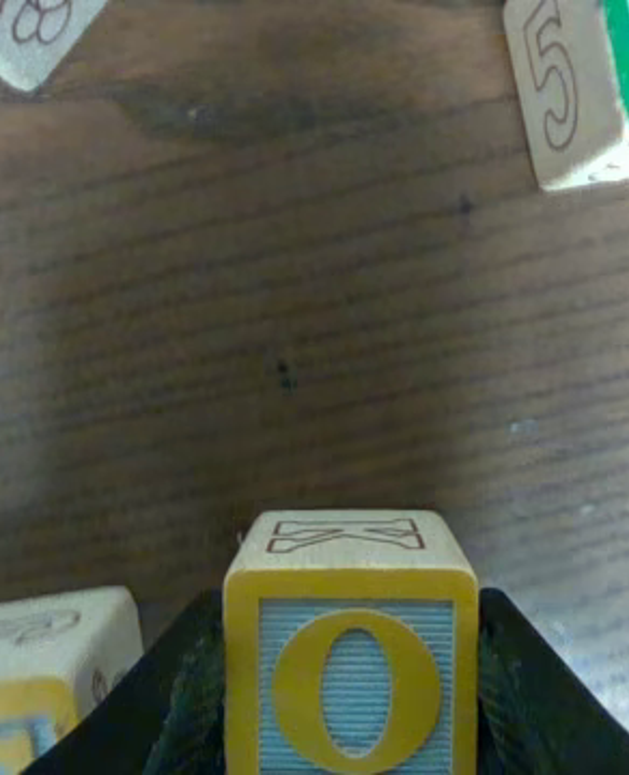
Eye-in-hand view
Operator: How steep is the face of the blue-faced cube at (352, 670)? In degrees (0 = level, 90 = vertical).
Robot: 4 degrees
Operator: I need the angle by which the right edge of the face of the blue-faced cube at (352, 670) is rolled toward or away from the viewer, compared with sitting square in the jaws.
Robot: 0 degrees
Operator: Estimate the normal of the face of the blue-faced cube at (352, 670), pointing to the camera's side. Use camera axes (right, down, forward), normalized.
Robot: (-0.03, 0.00, -1.00)
